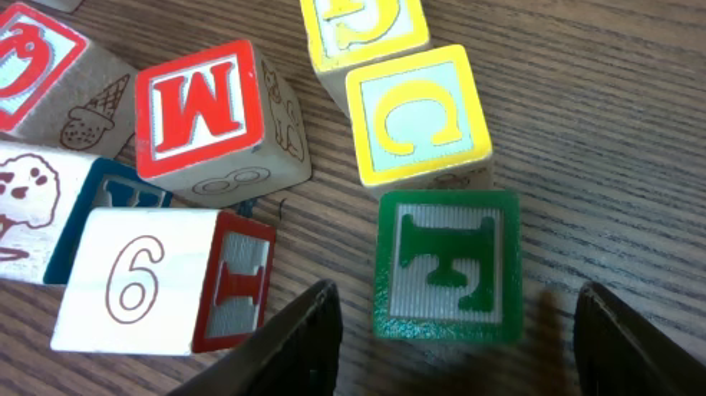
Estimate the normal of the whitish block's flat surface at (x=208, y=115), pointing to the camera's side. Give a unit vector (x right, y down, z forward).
(-0.26, -0.21, -0.94)
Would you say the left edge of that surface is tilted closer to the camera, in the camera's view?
No.
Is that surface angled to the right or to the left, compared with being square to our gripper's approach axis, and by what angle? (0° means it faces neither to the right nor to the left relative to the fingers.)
4° left.
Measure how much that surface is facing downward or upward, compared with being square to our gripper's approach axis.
44° up.
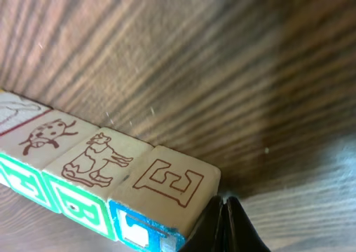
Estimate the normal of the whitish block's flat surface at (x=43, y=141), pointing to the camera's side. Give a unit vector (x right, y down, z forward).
(-0.05, -0.74, -0.67)
